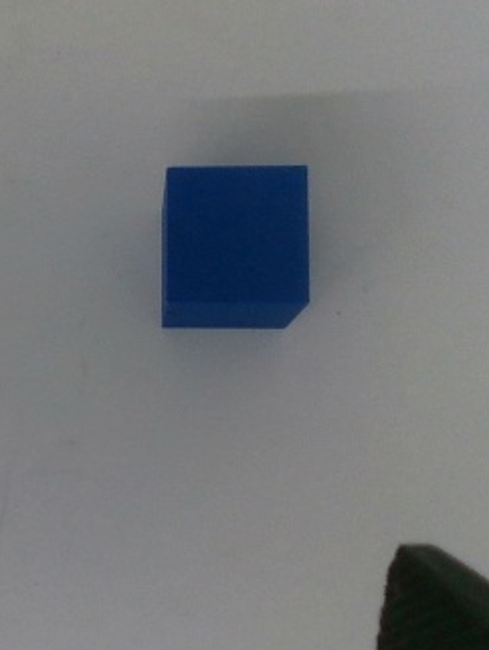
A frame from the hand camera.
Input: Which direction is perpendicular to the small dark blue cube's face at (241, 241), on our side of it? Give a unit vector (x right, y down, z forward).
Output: x=0.11, y=-0.21, z=-0.97
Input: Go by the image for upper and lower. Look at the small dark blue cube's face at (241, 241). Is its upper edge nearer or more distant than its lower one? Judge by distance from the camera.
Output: more distant
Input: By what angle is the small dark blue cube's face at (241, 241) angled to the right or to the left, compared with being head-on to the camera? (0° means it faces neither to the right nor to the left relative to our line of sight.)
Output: 6 degrees right
